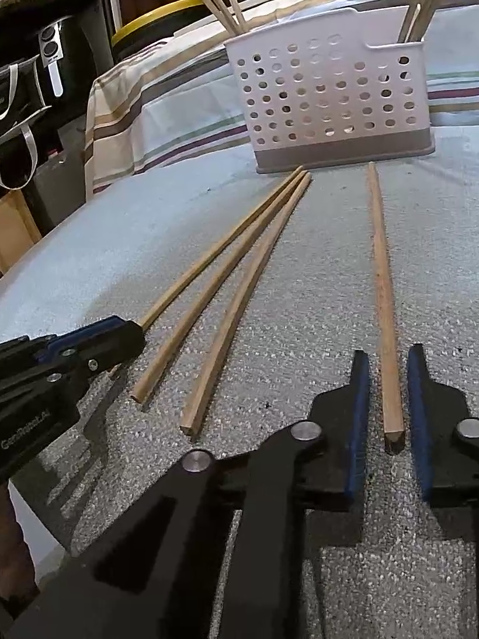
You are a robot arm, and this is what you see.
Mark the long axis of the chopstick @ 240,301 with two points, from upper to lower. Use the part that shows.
308,173 and 185,434

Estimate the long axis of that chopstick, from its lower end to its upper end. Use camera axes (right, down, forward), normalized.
x=0.32, y=-0.69, z=0.65

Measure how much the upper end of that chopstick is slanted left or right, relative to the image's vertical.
right by 25 degrees

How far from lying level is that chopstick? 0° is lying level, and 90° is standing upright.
1 degree

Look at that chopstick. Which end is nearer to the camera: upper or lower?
lower

